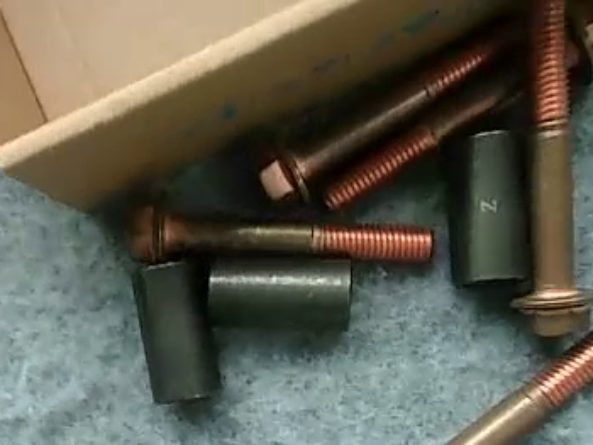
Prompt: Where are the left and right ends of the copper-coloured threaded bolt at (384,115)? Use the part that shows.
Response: (265,192) and (519,28)

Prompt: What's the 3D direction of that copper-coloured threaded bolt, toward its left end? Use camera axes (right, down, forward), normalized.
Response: [-0.84, 0.52, -0.13]

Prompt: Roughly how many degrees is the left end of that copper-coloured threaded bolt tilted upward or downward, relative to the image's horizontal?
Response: 33° down

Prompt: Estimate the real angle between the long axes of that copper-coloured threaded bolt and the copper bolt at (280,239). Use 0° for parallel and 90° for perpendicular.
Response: 34°

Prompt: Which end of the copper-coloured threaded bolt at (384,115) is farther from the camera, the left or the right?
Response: right

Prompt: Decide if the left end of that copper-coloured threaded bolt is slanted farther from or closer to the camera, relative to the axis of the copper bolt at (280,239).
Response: closer

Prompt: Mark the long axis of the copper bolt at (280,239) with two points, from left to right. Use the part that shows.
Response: (129,234) and (433,244)

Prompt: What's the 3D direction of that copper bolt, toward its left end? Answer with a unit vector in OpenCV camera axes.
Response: [-1.00, -0.04, -0.03]

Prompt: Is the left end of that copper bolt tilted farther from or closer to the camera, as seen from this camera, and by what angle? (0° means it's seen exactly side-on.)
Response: 1° closer

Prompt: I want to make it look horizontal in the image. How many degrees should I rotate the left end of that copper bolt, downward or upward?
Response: turn it 2° down

